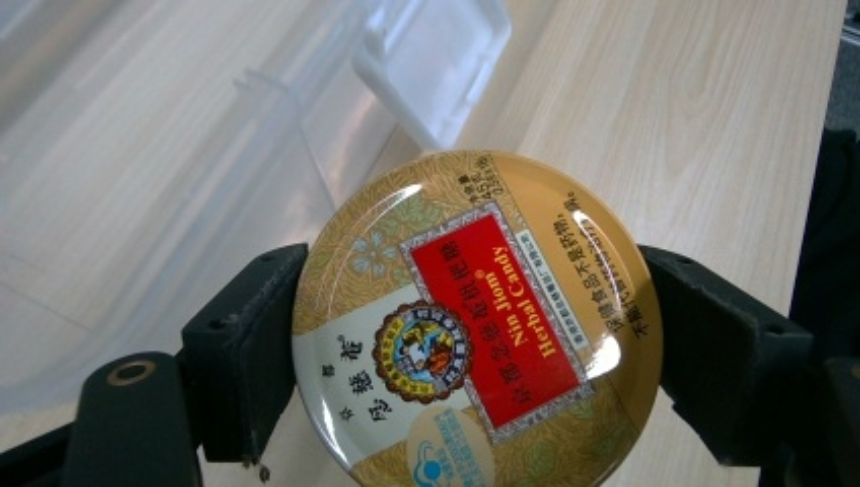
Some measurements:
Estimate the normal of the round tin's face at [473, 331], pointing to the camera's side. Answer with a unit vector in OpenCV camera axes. (0.00, -0.14, -0.99)
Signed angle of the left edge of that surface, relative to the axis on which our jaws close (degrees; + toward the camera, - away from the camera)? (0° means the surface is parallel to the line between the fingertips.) 0
